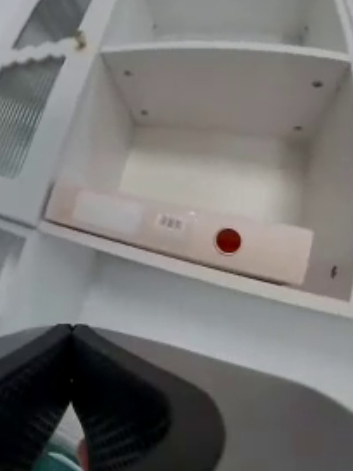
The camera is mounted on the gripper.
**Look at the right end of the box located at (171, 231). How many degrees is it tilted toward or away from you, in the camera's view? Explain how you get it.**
Ends: right (309, 263); left (47, 201)
Axis, left to right (right, down, forward): (0.96, 0.23, -0.13)
Result: 11° toward

